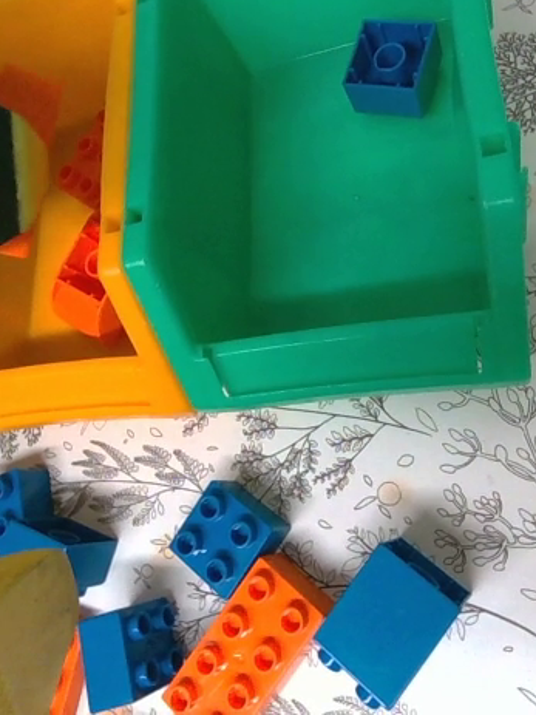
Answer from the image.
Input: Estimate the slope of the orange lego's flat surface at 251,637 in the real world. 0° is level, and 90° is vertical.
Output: 1°
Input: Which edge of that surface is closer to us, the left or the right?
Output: the right edge
